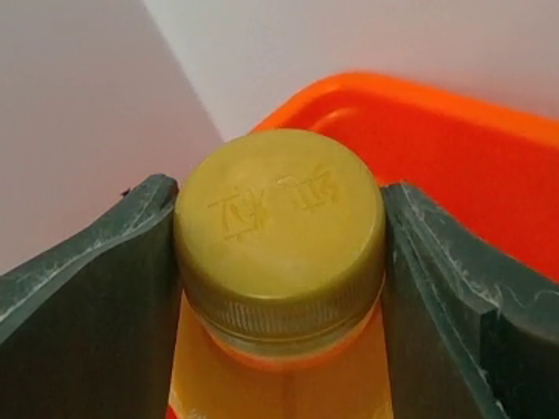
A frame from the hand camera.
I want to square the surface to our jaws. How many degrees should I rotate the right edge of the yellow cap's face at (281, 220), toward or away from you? turn it 4 deg away from me
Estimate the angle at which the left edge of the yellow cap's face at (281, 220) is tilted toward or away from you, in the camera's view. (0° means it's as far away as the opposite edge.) 6 deg away from me
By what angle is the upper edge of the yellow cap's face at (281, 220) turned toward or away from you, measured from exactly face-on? 31 deg away from me
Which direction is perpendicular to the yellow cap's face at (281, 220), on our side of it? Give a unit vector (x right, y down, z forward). [-0.09, -0.53, -0.84]
